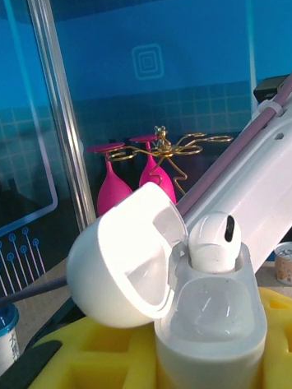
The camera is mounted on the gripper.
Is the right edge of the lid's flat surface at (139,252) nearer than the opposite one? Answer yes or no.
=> No.
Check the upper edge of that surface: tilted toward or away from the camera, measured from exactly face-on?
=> Away from the camera.
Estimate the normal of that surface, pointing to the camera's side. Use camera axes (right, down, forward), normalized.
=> x=0.79, y=-0.53, z=-0.29
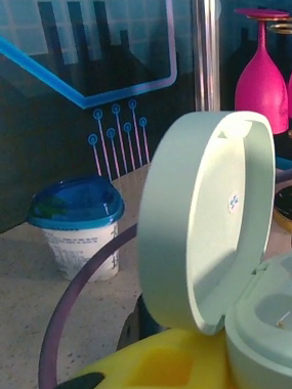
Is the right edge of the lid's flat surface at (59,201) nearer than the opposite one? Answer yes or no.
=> Yes.
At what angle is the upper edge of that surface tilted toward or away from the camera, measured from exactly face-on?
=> 51 degrees away from the camera.
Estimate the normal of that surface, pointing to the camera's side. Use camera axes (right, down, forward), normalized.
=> x=-0.09, y=-0.77, z=-0.63
